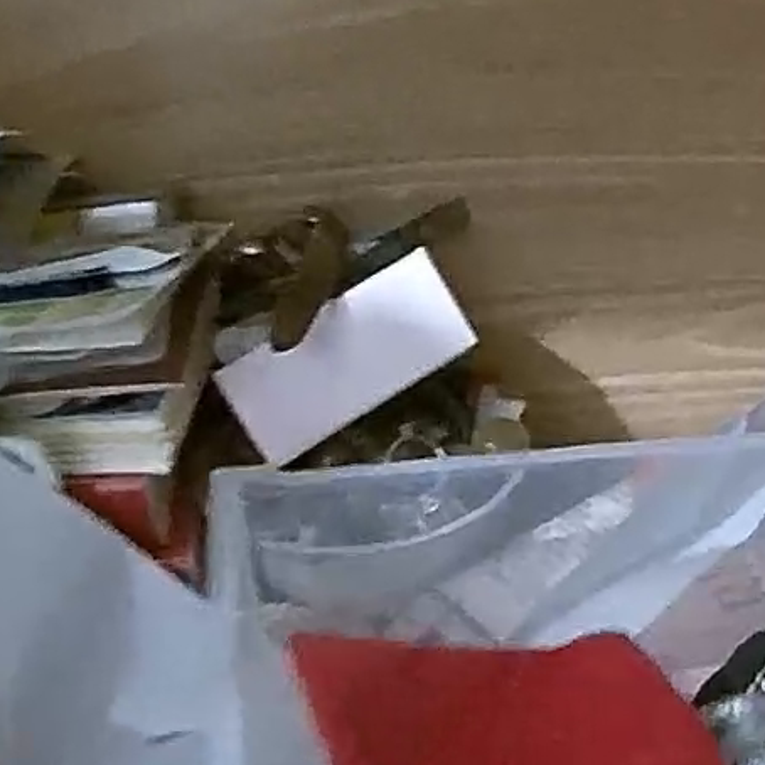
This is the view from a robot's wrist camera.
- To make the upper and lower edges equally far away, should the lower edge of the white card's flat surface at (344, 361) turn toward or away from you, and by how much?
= Turn it toward me by 6 degrees
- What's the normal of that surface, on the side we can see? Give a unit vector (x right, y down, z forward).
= (0.05, 0.13, -0.99)
